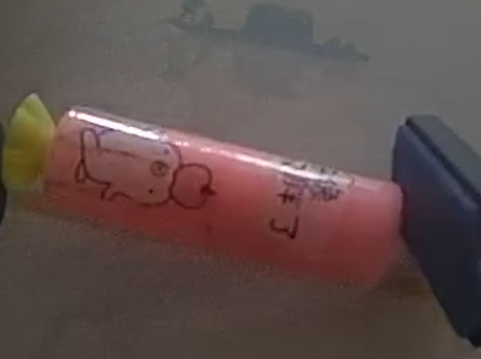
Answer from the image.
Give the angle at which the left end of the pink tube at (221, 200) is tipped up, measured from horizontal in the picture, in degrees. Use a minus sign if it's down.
15
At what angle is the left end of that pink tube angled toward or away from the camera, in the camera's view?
toward by 5°
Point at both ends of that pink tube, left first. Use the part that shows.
(45, 149) and (399, 246)
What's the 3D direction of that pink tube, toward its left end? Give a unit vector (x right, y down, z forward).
[-0.96, -0.27, -0.09]
